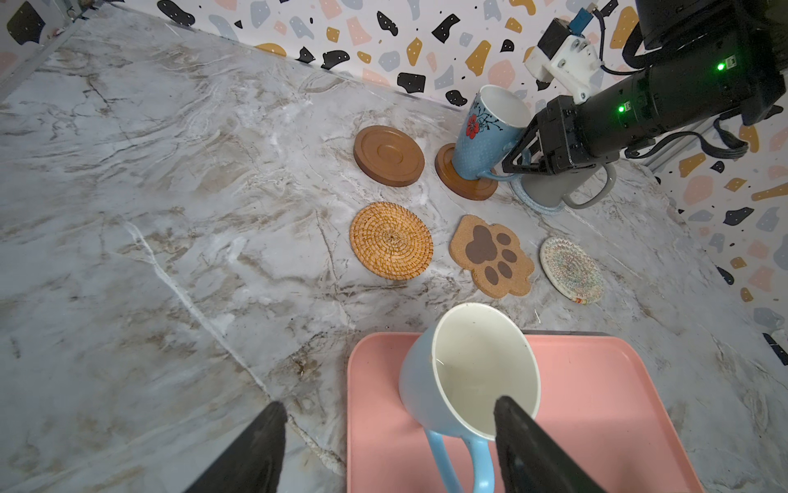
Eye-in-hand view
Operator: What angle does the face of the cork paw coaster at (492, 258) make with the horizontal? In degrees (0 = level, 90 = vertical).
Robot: 0 degrees
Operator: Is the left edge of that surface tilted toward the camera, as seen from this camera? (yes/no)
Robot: yes
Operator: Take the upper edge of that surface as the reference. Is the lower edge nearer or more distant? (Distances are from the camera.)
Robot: nearer
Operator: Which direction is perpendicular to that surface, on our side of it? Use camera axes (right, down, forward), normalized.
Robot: x=0.30, y=-0.53, z=-0.79
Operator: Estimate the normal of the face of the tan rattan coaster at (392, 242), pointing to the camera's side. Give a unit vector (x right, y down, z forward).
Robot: x=0.31, y=-0.53, z=-0.79
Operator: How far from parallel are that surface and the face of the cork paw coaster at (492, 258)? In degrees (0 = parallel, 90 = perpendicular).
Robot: 0 degrees
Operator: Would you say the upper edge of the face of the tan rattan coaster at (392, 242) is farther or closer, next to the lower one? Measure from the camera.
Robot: farther
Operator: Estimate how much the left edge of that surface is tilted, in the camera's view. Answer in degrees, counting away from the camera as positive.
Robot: -21
